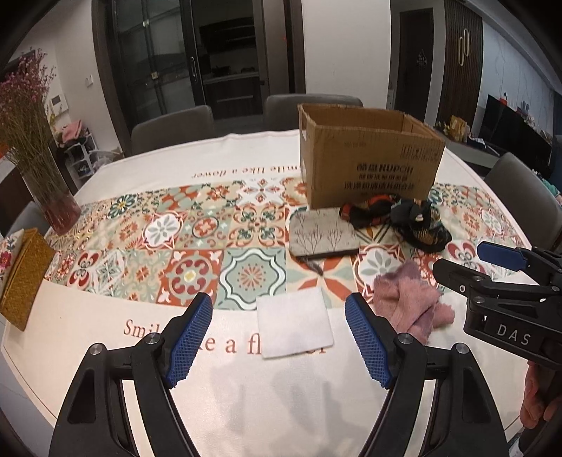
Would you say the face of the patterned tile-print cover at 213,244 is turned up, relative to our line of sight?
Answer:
Yes
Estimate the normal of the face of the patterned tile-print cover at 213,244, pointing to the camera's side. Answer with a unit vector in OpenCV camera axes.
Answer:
[-0.05, -0.71, -0.71]
